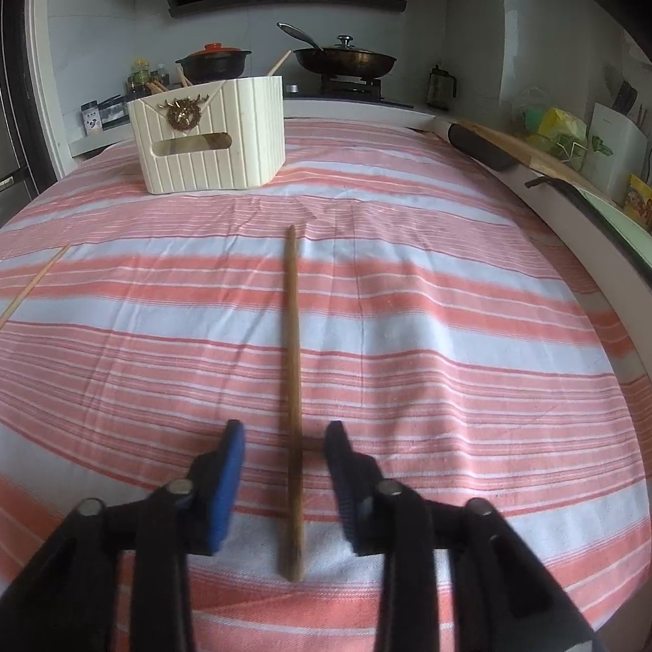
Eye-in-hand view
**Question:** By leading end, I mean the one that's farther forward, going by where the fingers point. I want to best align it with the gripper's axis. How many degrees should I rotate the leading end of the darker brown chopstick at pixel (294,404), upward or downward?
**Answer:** turn it down by 35 degrees

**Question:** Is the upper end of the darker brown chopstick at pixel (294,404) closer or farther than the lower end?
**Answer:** farther

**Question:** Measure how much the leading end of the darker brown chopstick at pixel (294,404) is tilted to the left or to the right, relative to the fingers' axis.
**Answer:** 0 degrees

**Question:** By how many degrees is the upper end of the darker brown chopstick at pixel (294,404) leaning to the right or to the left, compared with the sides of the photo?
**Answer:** left by 1 degree

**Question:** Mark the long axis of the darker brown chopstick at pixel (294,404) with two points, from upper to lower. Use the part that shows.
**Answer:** (289,226) and (296,581)

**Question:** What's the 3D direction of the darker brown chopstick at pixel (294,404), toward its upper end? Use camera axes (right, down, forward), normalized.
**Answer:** x=-0.09, y=-0.72, z=0.69

